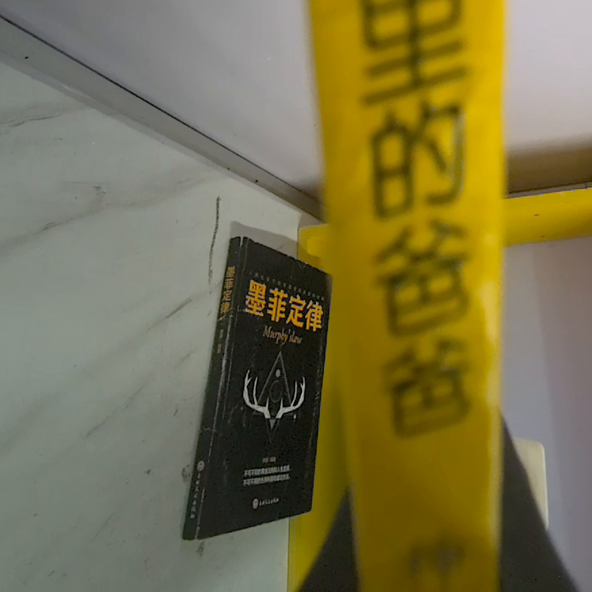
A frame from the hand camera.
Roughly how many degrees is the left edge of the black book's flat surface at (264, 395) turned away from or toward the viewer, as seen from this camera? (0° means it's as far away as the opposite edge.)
Toward the viewer by 51 deg
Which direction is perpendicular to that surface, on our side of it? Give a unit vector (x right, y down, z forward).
x=0.80, y=-0.05, z=-0.59
